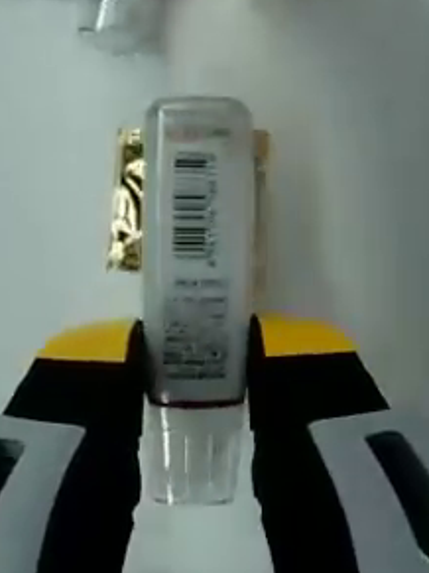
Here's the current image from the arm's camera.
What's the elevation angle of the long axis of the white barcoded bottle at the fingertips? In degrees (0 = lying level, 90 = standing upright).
2 degrees

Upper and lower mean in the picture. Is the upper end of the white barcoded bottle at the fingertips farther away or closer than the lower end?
Closer

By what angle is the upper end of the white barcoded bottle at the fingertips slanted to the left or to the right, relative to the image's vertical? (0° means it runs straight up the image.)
Left by 1 degree

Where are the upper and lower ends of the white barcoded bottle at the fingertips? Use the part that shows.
(192, 99) and (195, 503)

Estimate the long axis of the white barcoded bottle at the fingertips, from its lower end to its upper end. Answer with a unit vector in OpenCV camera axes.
[-0.01, -0.97, -0.22]

